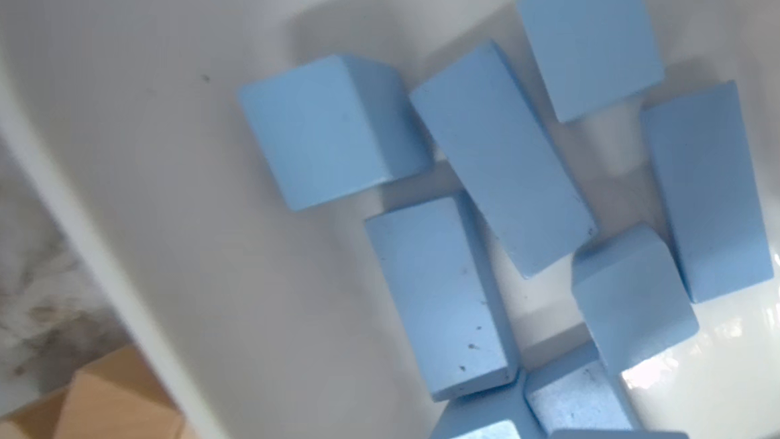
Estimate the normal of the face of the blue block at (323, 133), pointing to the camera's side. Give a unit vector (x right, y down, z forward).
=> x=-0.40, y=0.16, z=-0.90
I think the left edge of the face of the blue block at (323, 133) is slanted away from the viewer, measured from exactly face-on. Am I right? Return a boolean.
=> True
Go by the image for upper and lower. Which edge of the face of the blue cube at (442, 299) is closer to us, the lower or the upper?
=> The upper edge
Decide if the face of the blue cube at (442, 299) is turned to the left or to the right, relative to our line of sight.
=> To the left
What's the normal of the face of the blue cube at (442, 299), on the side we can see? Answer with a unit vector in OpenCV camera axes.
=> x=-0.37, y=0.17, z=-0.91
